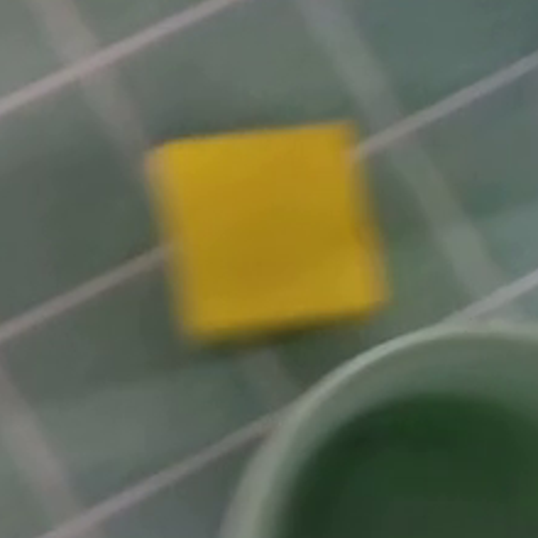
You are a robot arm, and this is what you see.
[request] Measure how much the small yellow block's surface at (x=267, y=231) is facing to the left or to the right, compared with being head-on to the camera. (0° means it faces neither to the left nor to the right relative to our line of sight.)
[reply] left by 1 deg
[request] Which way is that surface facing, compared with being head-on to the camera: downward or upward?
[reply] up
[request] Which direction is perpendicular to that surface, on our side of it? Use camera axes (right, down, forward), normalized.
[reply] (-0.01, -0.14, -0.99)
